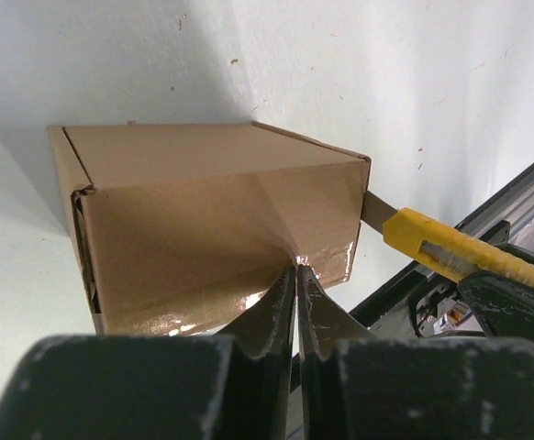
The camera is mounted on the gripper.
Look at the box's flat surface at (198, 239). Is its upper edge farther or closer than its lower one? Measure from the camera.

Closer.

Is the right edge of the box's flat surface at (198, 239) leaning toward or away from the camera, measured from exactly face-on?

Away.

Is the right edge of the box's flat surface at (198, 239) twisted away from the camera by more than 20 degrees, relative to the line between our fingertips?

Yes.

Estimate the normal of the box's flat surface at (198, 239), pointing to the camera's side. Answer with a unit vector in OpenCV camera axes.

x=0.53, y=0.36, z=-0.77

